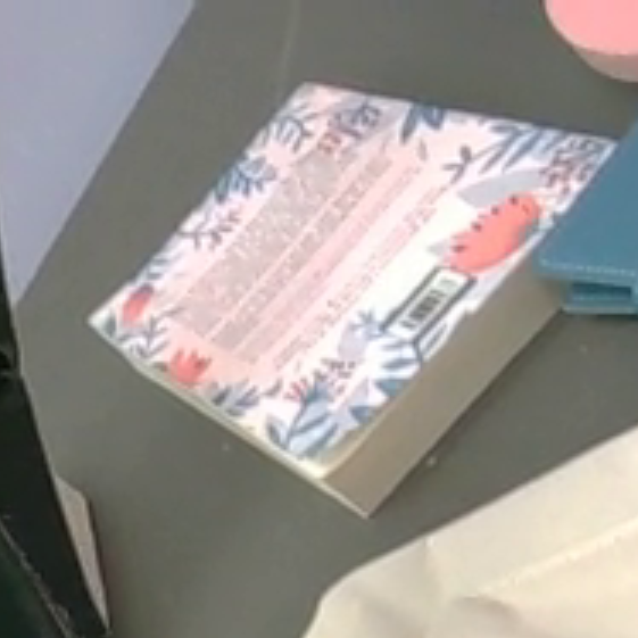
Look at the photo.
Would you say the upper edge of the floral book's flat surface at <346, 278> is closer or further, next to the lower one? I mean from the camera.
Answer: further
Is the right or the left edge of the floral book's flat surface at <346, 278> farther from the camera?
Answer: the left edge
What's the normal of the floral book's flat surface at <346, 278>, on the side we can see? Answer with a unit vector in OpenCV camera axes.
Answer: [-0.56, -0.63, -0.54]
